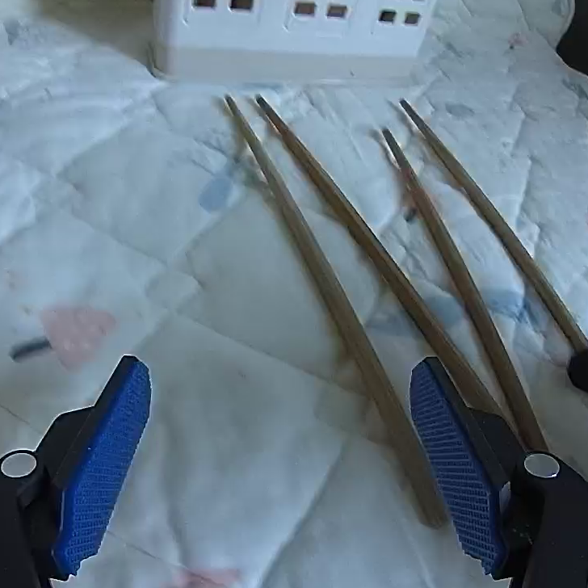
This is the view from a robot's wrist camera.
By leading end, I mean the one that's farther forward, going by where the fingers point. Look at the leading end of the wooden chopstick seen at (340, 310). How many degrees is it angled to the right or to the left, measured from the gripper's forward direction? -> 23 deg left
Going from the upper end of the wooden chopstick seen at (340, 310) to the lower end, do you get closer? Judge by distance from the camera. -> yes
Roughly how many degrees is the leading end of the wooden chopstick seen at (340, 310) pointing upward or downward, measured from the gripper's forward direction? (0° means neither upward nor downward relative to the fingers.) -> 34 deg up
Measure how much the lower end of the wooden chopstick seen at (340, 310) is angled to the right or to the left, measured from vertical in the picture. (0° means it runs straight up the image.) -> 27 deg right
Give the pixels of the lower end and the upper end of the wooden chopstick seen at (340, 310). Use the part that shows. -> (446, 524) and (230, 95)
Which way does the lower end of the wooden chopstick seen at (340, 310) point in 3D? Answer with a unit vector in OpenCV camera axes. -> [0.35, 0.78, -0.52]
